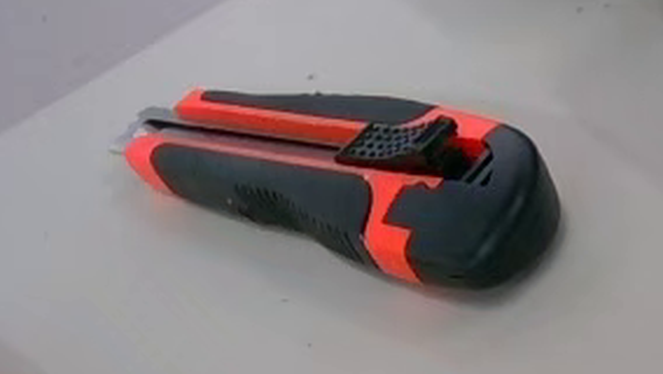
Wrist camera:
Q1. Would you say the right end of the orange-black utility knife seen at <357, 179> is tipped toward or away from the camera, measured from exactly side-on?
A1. Toward

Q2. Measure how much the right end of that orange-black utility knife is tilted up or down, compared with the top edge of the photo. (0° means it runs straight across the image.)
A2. Down by 12°

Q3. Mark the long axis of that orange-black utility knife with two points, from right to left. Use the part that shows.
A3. <559, 221> and <123, 130>

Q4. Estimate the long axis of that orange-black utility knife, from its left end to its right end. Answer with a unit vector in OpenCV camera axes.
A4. (0.57, 0.10, -0.81)

